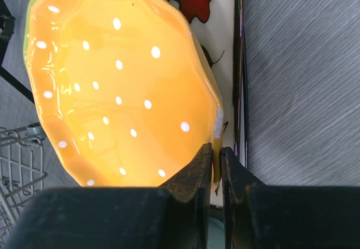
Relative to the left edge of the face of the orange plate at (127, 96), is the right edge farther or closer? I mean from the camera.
Closer.
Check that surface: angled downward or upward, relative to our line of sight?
Downward.
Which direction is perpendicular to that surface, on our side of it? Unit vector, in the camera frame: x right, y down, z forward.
x=-0.57, y=0.29, z=-0.77
